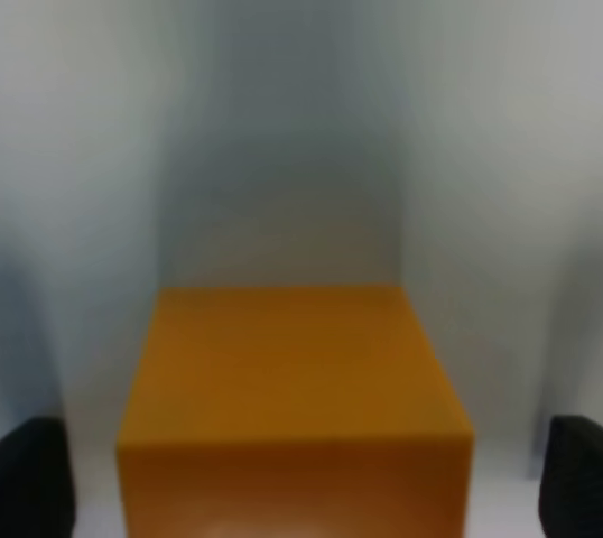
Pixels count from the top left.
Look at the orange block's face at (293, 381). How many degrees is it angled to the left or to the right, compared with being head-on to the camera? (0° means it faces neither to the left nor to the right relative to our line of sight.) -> 3 degrees right
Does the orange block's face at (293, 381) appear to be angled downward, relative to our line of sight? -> no
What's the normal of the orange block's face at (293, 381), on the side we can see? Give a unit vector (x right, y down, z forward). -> [0.03, -0.91, -0.42]
